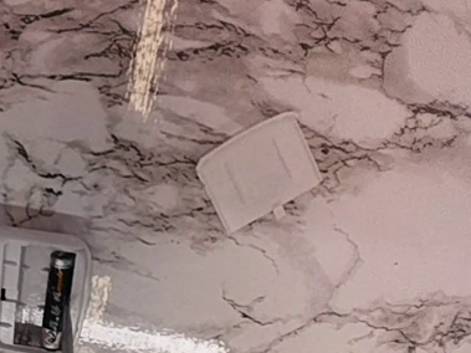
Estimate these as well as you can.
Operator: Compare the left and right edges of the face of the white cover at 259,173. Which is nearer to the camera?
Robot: the left edge
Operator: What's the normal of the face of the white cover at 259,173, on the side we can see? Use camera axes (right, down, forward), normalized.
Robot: x=0.26, y=0.10, z=-0.96
